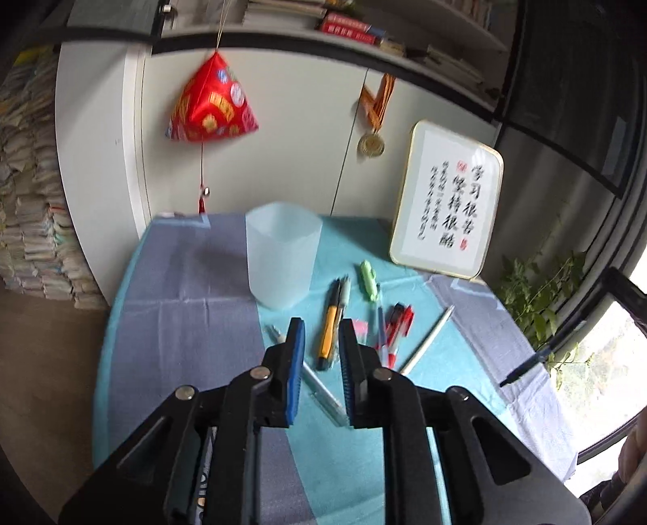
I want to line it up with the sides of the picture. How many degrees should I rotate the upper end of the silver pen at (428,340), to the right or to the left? turn it 36 degrees left
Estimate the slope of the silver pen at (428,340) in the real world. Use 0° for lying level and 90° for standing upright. 0 degrees
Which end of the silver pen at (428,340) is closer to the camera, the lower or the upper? lower
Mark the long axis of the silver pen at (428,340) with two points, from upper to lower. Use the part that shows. (452,305) and (401,374)
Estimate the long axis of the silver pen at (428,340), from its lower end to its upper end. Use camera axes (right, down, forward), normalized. [0.69, -0.34, 0.64]
